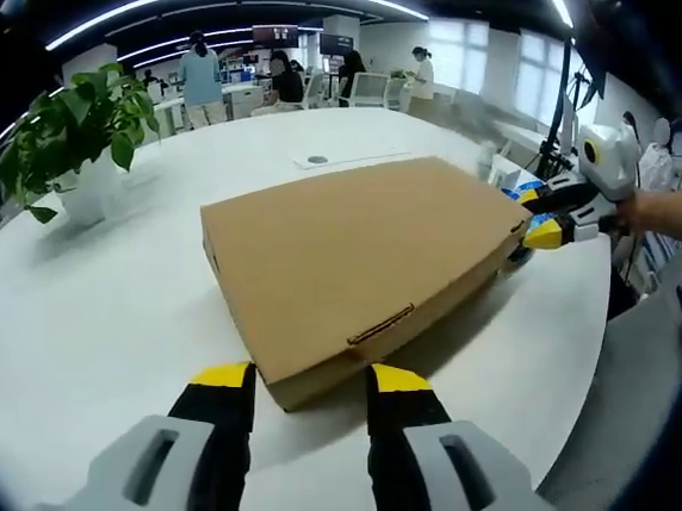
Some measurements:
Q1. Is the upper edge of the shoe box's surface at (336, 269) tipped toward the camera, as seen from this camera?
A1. No

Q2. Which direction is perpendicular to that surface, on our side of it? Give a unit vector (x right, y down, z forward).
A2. [0.09, -0.70, -0.71]

